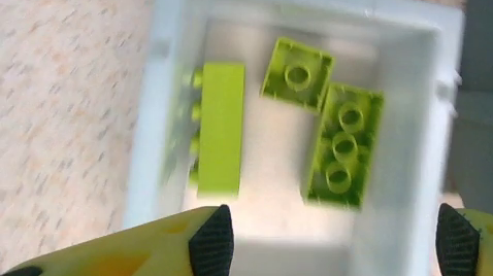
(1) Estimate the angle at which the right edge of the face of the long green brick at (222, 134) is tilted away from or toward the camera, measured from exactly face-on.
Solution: toward by 4°
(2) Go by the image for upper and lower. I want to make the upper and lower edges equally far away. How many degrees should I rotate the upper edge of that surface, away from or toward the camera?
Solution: turn it away from the camera by 8°
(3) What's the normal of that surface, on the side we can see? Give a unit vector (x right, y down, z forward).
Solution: x=-0.02, y=0.15, z=-0.99
